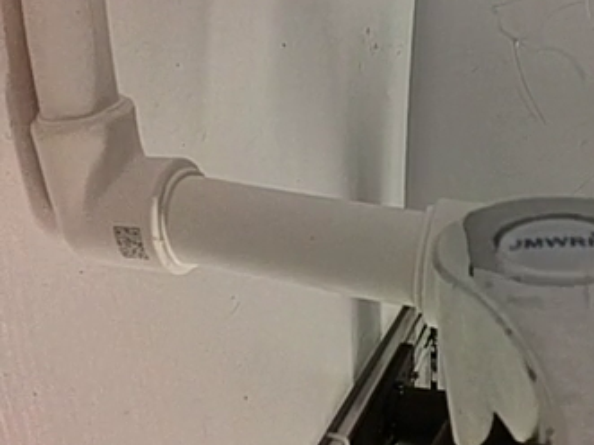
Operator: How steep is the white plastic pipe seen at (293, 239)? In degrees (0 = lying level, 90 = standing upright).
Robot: 87 degrees
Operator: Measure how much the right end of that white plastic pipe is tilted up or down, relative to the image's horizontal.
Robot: Down by 11 degrees
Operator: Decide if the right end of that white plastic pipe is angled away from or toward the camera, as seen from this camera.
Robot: Toward the camera
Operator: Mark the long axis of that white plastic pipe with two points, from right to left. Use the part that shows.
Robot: (422, 261) and (165, 213)
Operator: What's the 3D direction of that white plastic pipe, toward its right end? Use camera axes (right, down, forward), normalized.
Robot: x=0.90, y=0.14, z=-0.40
